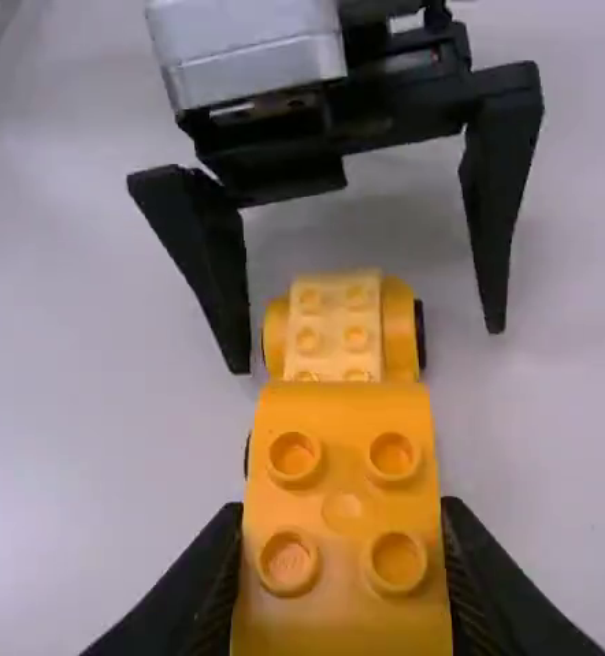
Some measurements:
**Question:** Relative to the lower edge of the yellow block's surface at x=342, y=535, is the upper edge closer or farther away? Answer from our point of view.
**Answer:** farther away

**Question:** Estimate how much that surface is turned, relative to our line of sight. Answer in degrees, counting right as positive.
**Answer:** -2

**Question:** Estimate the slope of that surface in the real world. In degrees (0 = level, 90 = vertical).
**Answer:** 9 deg

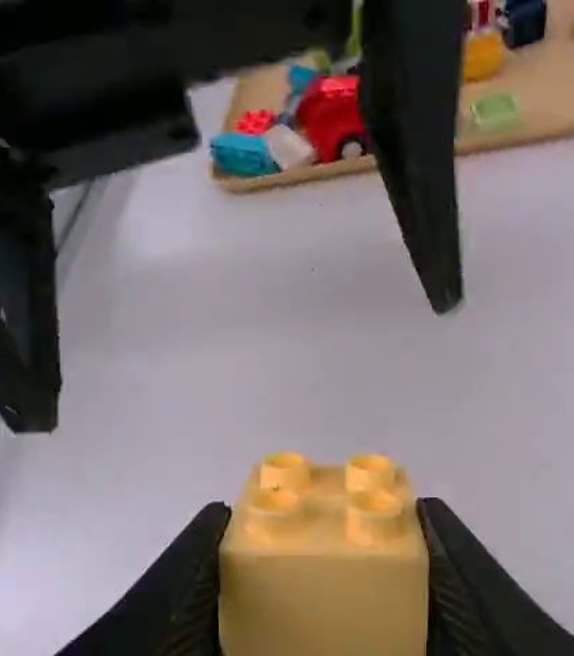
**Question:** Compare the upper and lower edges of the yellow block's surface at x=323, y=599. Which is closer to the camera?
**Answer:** the upper edge

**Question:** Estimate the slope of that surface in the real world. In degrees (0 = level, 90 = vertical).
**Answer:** 47 deg

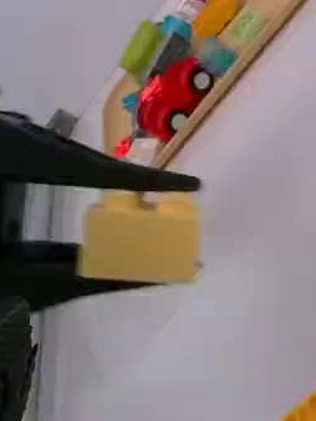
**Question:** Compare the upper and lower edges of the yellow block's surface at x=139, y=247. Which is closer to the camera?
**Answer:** the upper edge

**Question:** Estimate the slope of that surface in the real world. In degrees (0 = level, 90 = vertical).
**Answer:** 66 deg

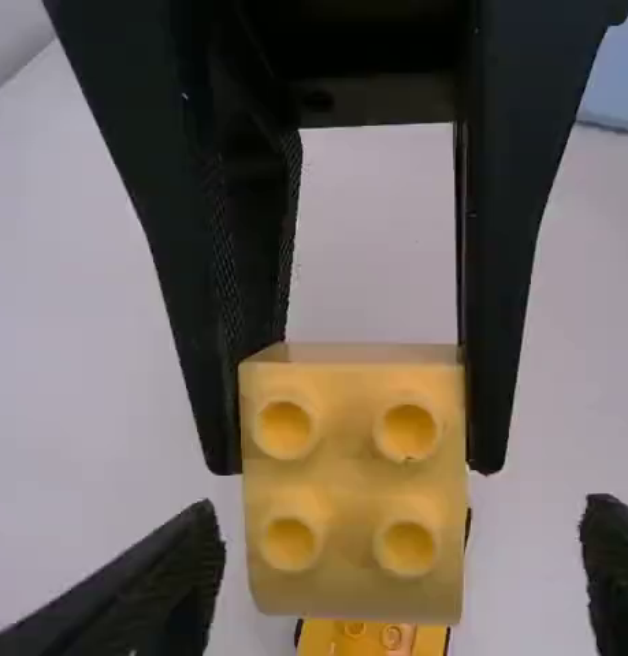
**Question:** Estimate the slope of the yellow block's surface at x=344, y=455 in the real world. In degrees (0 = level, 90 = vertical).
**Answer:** 37 deg

